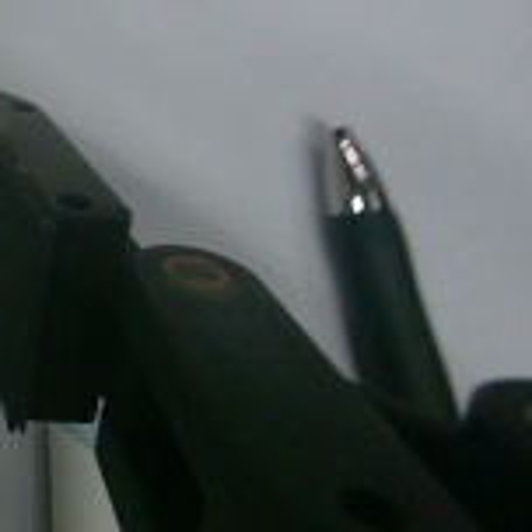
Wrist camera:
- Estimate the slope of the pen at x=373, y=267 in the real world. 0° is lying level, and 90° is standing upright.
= 0°
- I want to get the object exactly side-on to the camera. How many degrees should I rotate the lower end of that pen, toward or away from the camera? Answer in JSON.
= {"turn": "toward", "degrees": 3}
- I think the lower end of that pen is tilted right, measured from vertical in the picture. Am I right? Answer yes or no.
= Yes
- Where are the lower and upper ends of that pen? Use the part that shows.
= x=414, y=421 and x=338, y=128
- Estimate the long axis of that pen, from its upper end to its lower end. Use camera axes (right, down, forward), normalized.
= x=0.15, y=0.99, z=0.04
